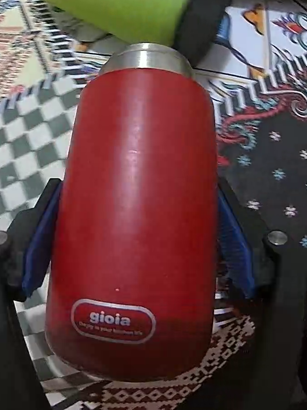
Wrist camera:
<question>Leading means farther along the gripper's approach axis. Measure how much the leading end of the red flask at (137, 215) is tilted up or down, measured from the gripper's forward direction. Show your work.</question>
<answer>Ends: upper (146, 44); lower (128, 381)
Axis, lower to upper (right, down, forward): x=0.03, y=-0.98, z=0.22
Fingers: x=-0.06, y=-0.57, z=0.82
Result: Up by 43°.</answer>
